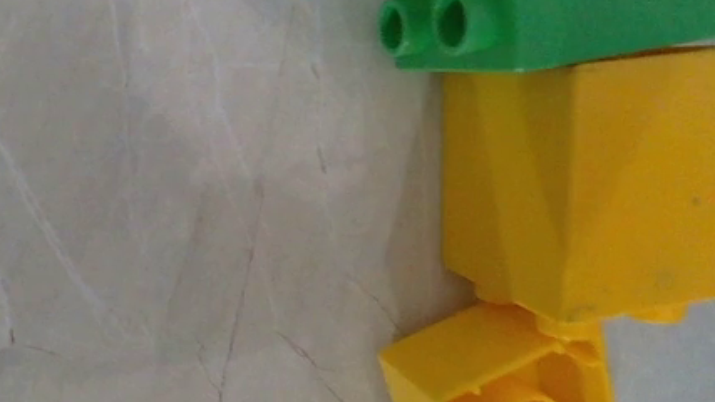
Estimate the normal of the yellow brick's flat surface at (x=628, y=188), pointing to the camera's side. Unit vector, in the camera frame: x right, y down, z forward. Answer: (0.42, 0.20, -0.89)
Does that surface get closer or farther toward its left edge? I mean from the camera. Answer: closer
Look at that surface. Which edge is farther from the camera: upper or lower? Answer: lower
